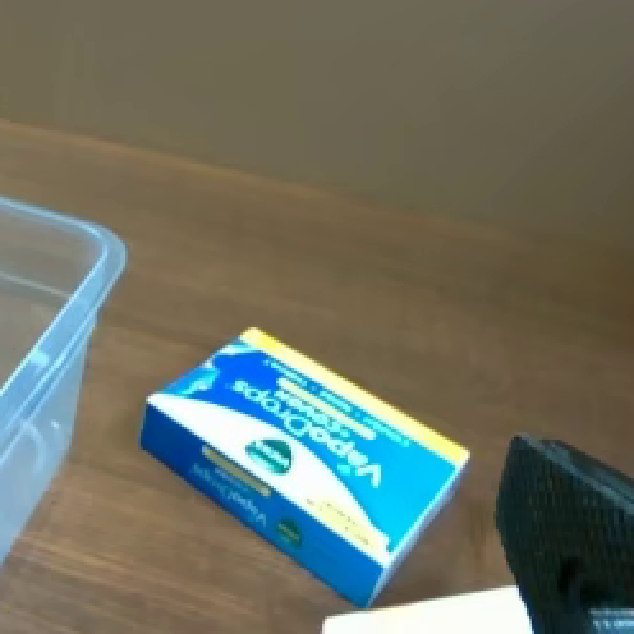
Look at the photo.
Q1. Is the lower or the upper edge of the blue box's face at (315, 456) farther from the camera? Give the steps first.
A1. Normal (right, down, forward): x=0.23, y=-0.80, z=-0.55
Result: the upper edge

